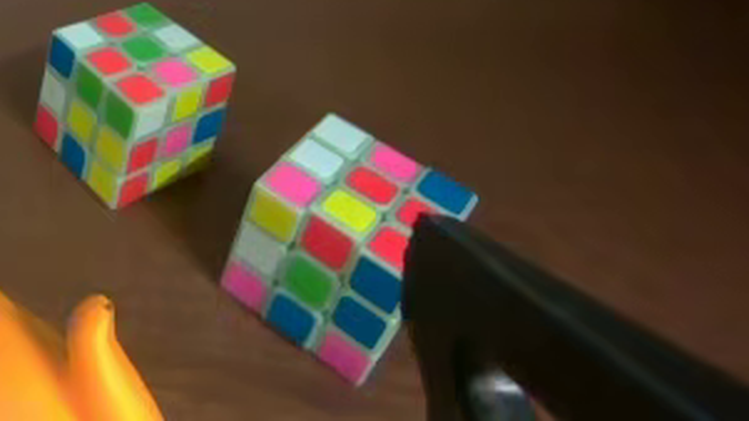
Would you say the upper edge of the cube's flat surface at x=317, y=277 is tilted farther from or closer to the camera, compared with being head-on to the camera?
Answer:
Closer.
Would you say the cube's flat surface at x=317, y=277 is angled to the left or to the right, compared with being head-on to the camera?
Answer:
Left.
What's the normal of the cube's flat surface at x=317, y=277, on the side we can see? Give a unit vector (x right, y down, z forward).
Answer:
[-0.40, 0.54, -0.74]
